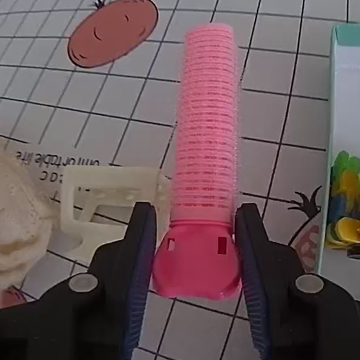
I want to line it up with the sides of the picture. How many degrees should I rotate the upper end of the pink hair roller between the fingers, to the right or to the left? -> Turn it 3 degrees left.
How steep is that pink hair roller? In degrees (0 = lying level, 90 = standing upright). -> 4 degrees.
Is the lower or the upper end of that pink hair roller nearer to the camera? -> Lower.
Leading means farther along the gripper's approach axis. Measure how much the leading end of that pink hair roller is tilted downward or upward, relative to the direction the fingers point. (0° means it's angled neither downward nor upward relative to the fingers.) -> 51 degrees up.
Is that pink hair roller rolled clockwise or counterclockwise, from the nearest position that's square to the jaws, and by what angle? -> 5 degrees CW.
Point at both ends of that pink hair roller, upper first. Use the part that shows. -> x=212, y=23 and x=196, y=299
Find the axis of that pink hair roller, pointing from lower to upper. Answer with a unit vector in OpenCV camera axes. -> x=0.08, y=-0.97, z=0.25
